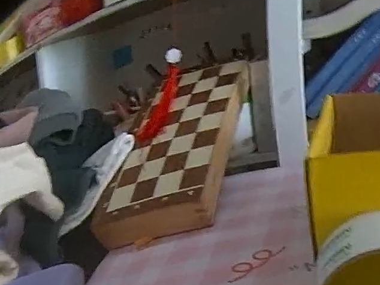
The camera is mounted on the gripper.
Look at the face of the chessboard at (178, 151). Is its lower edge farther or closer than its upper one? closer
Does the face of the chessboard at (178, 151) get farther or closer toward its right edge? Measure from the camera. closer
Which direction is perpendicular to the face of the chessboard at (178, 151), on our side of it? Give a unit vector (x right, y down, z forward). (-0.35, -0.74, -0.57)
